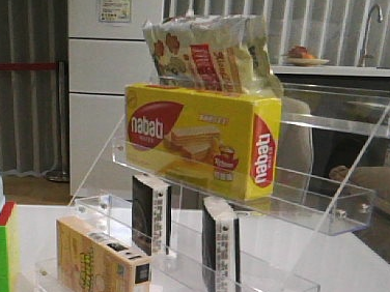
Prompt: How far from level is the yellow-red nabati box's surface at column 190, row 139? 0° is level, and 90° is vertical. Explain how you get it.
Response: Normal (right, down, forward): x=-0.74, y=0.12, z=-0.66
Up: x=0.07, y=-0.98, z=-0.18
Result: 87°

